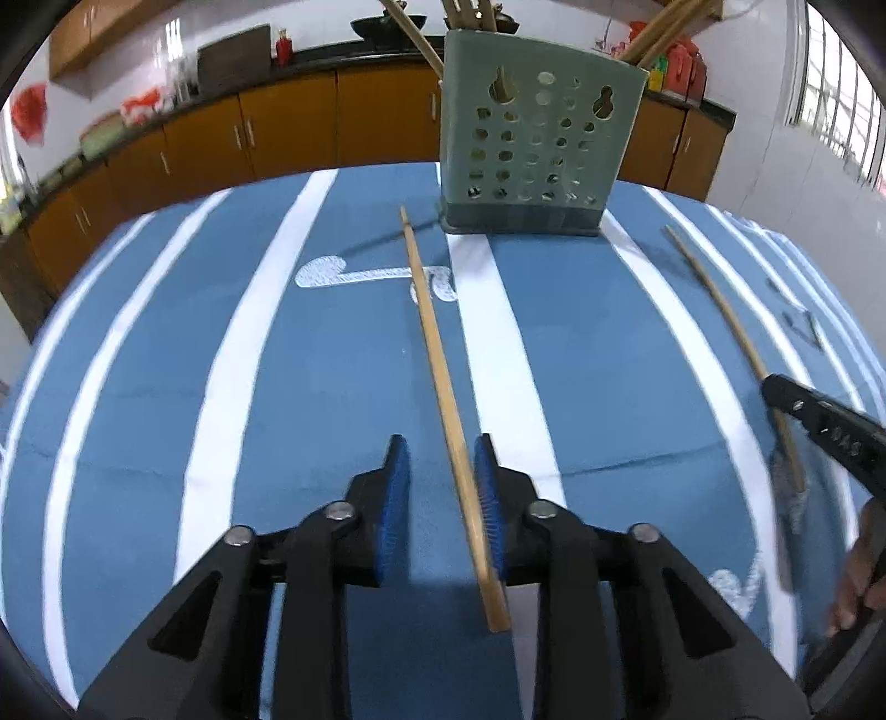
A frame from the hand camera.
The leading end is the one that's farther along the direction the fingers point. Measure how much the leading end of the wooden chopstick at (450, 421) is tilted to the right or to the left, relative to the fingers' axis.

Left by 13 degrees.

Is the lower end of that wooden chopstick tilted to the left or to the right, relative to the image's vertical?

Right.

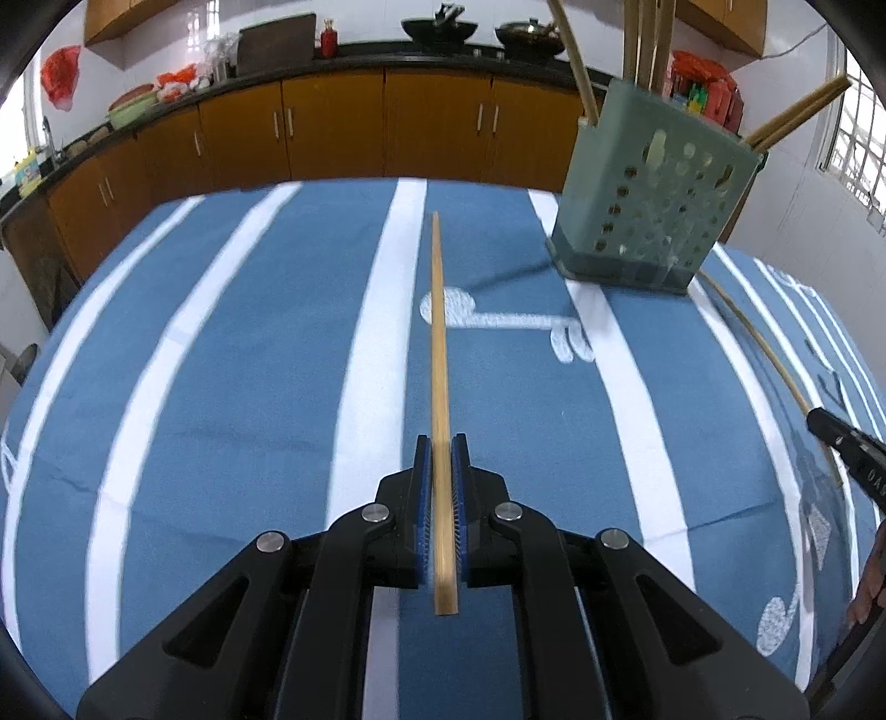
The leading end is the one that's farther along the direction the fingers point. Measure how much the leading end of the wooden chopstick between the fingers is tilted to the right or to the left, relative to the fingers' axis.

Left by 1 degree.

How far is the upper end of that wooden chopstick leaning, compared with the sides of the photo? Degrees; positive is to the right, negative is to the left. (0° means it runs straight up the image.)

-2

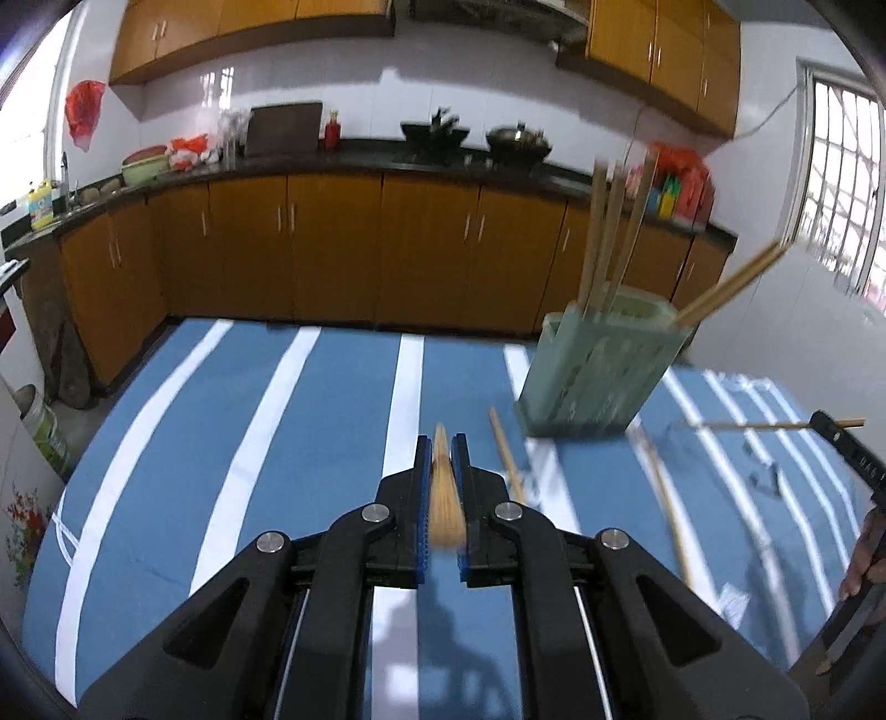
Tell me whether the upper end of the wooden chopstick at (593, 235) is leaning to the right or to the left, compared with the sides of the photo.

Right.

